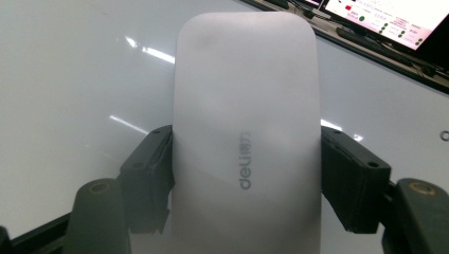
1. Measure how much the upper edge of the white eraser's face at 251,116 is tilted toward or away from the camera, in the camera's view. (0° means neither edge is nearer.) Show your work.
Normal (right, down, forward): x=-0.04, y=-0.14, z=-0.99
Result: 11° away
